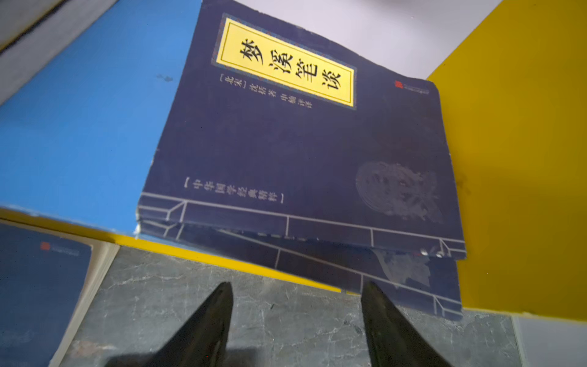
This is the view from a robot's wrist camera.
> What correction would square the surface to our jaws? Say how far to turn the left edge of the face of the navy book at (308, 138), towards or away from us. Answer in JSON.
{"turn": "away", "degrees": 16}
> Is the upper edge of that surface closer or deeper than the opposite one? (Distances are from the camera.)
Deeper.
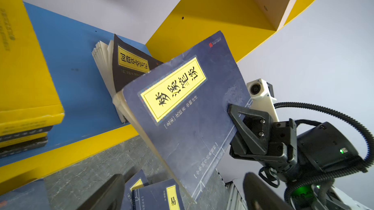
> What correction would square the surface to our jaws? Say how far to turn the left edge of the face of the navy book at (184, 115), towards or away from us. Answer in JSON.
{"turn": "away", "degrees": 40}
